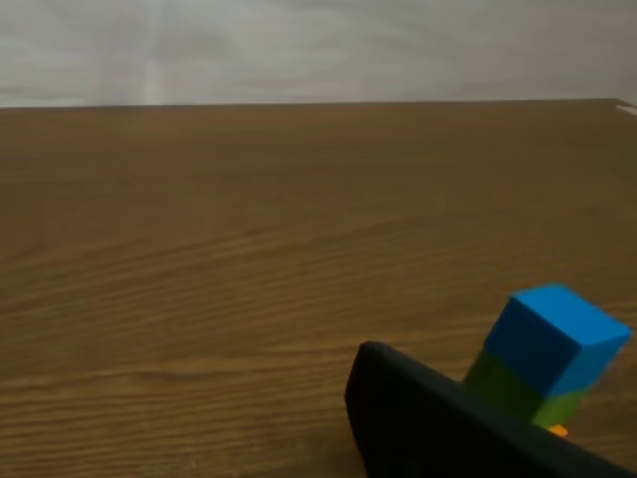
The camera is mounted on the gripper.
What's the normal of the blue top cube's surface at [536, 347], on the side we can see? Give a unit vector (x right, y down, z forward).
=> [-0.73, 0.13, -0.67]
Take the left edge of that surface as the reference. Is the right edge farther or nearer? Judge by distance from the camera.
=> nearer
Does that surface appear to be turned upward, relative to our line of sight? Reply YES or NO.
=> NO
